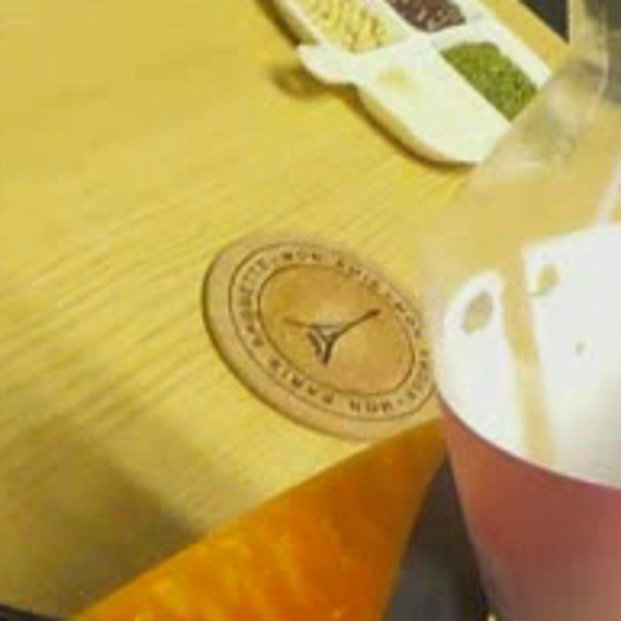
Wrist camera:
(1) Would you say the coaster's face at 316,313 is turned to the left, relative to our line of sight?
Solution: No.
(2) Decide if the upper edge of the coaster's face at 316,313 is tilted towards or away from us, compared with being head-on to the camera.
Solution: Away.
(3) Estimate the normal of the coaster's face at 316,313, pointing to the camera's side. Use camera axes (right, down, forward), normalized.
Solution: [0.34, -0.62, -0.70]
